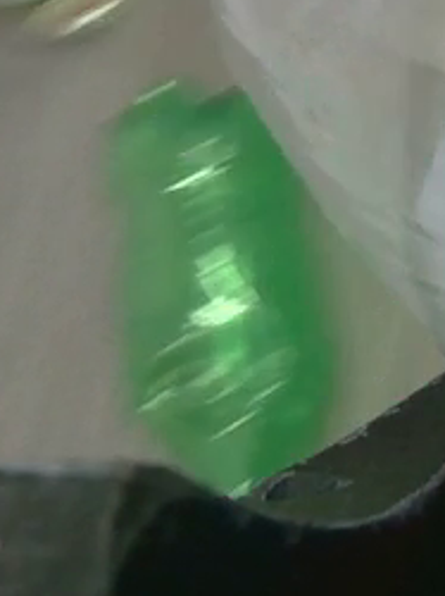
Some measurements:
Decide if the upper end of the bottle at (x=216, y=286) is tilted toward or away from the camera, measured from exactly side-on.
Away.

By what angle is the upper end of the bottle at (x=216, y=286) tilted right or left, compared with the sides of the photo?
11 deg left.

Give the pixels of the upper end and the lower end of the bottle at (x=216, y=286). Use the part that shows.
(x=179, y=83) and (x=254, y=489)

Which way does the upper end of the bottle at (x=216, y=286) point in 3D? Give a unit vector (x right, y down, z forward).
[-0.18, -0.95, 0.26]

